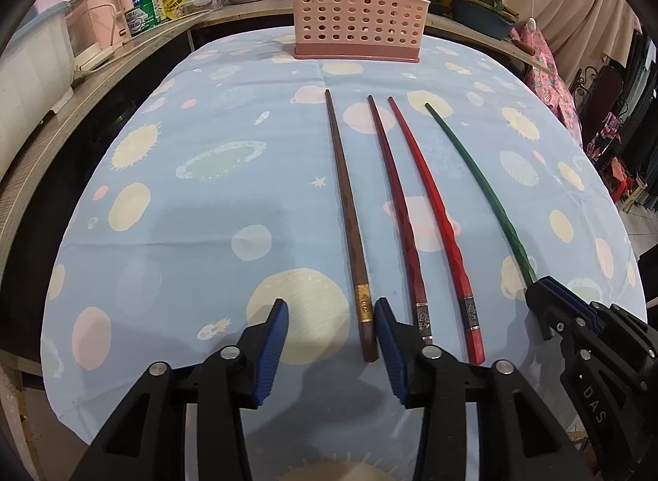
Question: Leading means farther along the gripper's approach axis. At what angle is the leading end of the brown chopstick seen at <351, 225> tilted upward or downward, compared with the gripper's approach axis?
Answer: up by 46°

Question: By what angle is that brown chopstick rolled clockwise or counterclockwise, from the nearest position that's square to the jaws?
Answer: CCW by 8°

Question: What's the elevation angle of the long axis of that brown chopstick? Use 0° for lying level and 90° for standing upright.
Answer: 0°

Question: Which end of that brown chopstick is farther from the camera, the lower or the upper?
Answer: upper

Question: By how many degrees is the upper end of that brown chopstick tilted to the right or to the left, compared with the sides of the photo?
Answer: left by 9°

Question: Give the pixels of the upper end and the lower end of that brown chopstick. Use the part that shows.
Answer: <326, 89> and <371, 362>

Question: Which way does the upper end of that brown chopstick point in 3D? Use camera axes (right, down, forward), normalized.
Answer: (-0.10, -0.88, 0.47)

